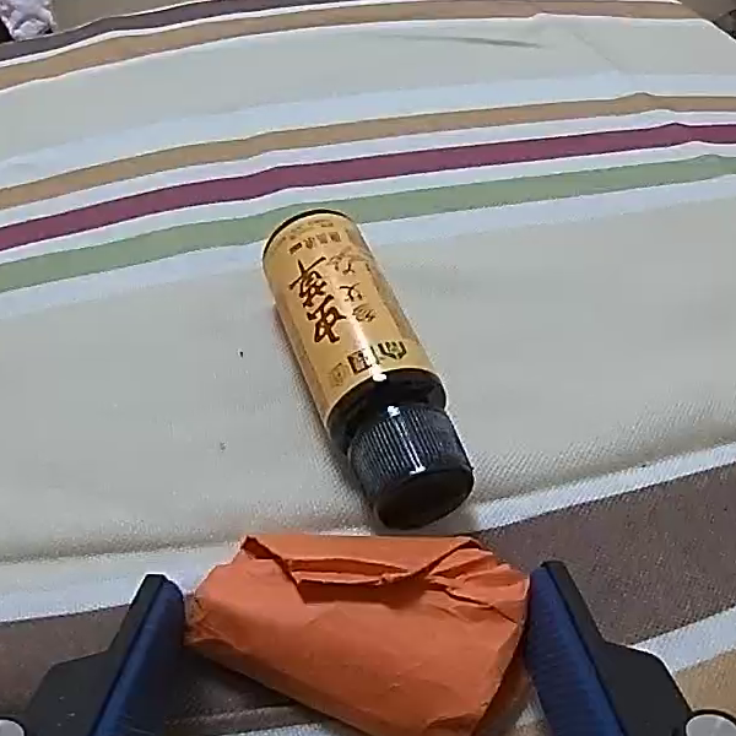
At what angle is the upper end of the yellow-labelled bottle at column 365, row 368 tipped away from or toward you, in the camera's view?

34 deg away

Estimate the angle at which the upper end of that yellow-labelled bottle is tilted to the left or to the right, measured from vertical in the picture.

24 deg left

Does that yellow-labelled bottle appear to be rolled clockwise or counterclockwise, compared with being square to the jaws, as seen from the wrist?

CCW

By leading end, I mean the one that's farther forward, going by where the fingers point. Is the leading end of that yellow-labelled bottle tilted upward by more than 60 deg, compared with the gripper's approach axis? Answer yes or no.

No

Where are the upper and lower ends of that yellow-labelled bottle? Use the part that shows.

column 296, row 216 and column 433, row 521

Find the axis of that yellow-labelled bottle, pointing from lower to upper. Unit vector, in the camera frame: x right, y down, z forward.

(-0.35, -0.77, 0.53)

